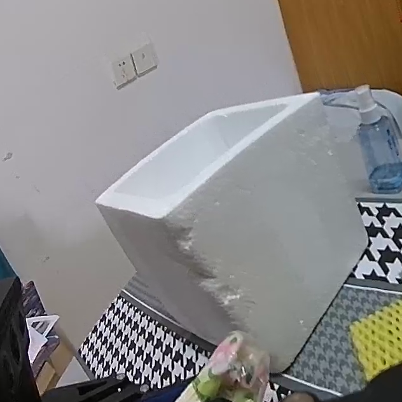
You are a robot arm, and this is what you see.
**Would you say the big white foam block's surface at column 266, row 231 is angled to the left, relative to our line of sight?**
no

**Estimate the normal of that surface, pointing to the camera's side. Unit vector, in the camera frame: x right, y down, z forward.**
x=0.52, y=0.05, z=-0.85

